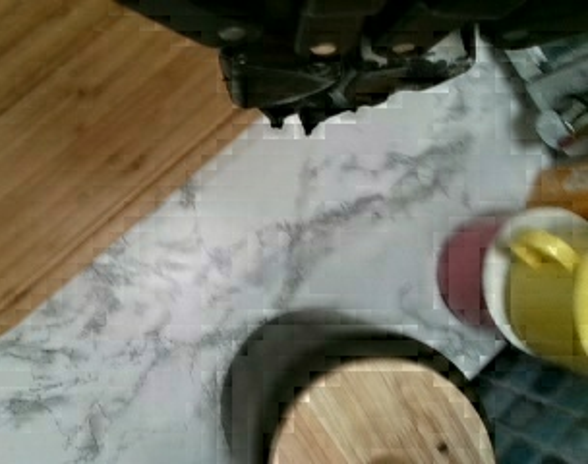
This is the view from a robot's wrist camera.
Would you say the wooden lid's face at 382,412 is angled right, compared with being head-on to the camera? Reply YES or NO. YES
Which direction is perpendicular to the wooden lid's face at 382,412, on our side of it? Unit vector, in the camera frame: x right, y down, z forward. x=0.29, y=-0.03, z=-0.96
